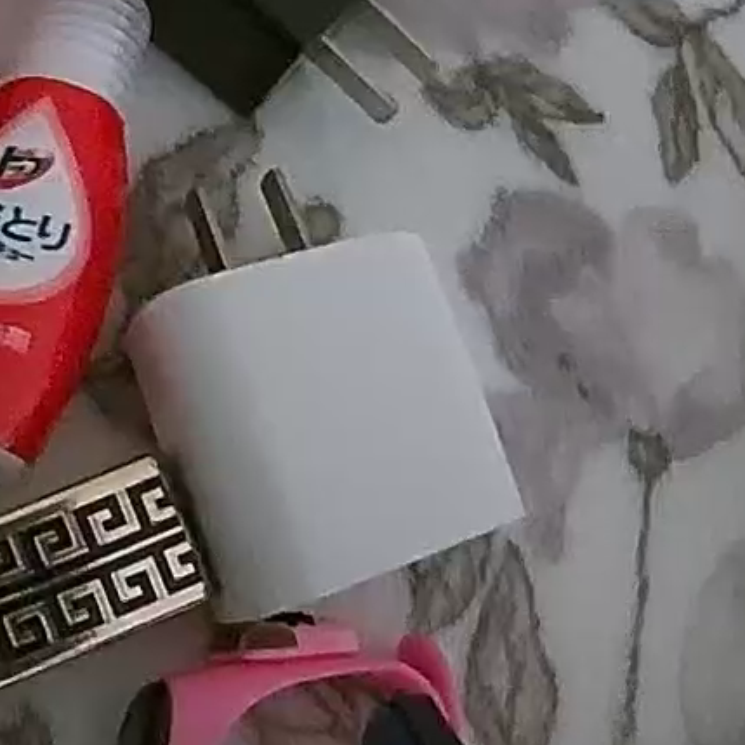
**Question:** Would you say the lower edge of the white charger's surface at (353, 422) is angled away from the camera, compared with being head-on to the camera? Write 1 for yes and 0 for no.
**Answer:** 0

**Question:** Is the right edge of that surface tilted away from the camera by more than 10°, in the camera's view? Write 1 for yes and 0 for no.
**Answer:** 1

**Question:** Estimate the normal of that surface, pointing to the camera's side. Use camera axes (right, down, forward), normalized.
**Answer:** [0.40, -0.23, -0.89]

